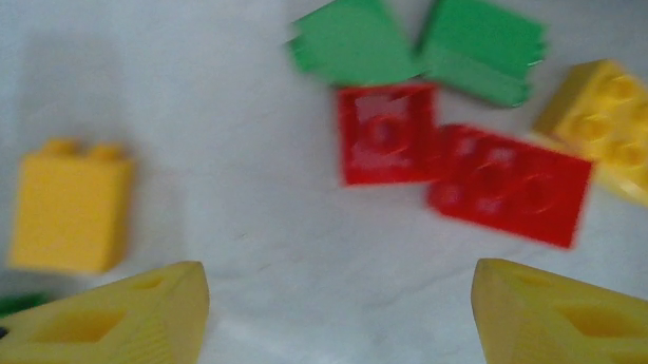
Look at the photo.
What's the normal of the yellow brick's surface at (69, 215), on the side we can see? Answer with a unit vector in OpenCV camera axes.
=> x=0.03, y=0.16, z=-0.99
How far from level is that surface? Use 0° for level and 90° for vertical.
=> 0°
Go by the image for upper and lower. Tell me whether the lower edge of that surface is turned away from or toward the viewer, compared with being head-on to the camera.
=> Away from the viewer
